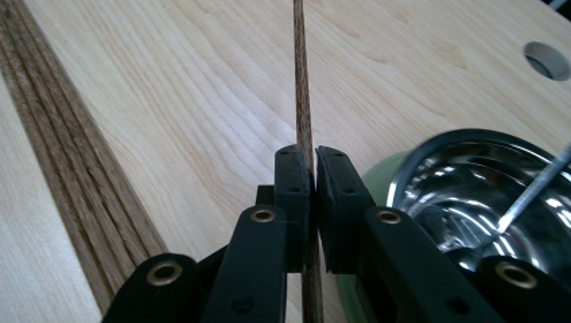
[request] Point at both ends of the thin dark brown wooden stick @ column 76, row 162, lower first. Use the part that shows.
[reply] column 135, row 293 and column 1, row 0
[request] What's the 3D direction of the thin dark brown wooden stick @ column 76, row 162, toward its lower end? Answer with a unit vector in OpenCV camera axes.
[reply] (0.55, 0.79, -0.27)
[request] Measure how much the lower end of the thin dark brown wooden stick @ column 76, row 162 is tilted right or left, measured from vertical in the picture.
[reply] right by 25 degrees
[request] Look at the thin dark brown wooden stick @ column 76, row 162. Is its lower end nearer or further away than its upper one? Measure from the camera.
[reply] nearer
